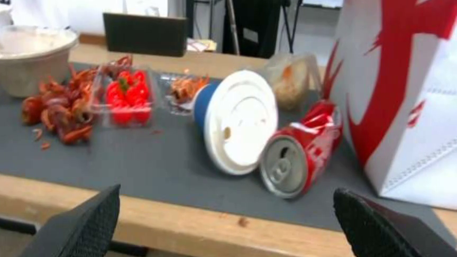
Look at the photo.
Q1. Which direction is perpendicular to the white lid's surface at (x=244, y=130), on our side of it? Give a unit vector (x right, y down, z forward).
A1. x=0.40, y=0.12, z=-0.91

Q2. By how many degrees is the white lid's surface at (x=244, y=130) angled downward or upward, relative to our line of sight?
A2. down by 8°

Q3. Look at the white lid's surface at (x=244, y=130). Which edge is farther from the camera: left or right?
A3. right

